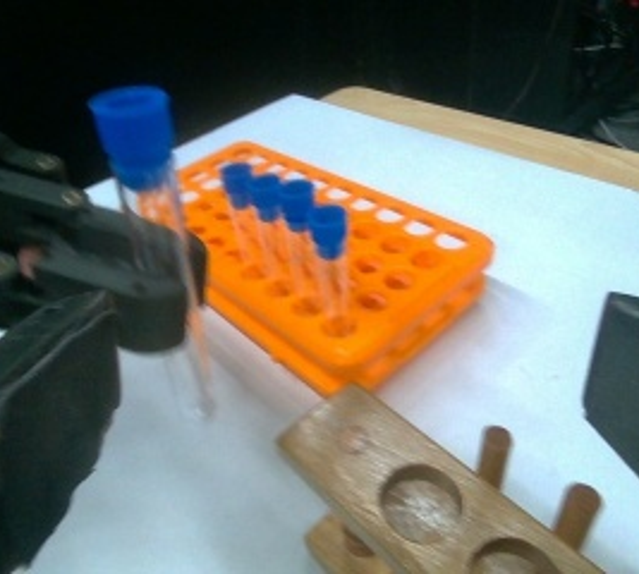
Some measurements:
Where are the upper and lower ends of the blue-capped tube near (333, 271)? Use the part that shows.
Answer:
(325, 205) and (340, 336)
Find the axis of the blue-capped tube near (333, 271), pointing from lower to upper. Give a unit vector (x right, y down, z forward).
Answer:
(-0.10, -0.69, -0.72)
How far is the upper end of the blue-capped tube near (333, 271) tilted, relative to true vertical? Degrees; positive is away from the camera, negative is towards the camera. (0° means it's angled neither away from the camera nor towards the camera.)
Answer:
-6
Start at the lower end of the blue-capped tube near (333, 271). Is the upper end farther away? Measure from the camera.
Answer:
no
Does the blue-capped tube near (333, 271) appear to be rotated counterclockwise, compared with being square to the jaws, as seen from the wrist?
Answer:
yes
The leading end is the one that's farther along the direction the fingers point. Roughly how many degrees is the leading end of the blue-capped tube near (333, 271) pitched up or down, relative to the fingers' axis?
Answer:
down by 62°
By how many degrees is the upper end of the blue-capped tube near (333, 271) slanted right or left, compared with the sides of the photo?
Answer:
left by 6°
